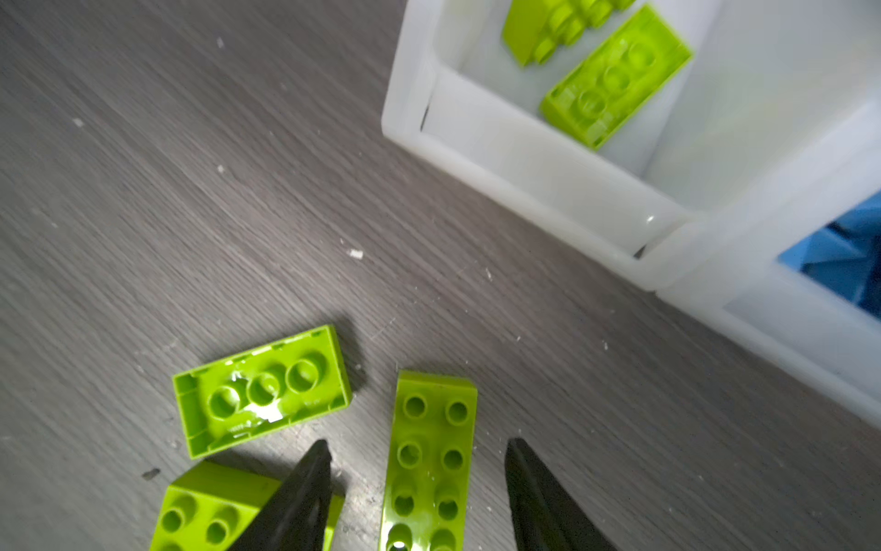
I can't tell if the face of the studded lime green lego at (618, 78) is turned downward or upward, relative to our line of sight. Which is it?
Up.
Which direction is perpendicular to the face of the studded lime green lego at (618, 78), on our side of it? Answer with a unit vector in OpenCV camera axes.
[0.06, -0.09, -0.99]
